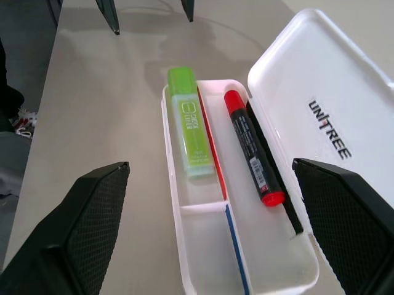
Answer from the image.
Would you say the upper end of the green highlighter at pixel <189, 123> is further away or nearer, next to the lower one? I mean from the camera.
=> further away
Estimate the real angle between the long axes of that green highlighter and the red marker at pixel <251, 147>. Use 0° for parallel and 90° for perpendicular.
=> 8°
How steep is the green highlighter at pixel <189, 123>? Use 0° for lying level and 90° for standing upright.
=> 9°
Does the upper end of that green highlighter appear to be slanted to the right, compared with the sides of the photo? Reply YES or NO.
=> NO
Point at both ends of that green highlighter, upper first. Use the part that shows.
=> <178, 67> and <200, 177>
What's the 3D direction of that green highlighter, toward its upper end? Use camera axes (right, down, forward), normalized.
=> (-0.18, -0.89, 0.43)
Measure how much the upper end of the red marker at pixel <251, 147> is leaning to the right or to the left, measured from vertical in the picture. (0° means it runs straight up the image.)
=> to the left by 21°
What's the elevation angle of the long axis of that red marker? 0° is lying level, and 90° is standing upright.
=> 1°
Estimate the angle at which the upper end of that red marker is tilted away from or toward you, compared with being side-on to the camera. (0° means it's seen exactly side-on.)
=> away from me by 32°
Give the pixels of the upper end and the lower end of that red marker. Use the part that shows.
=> <230, 90> and <274, 206>
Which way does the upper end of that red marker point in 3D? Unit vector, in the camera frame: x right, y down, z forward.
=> (-0.19, -0.82, 0.55)
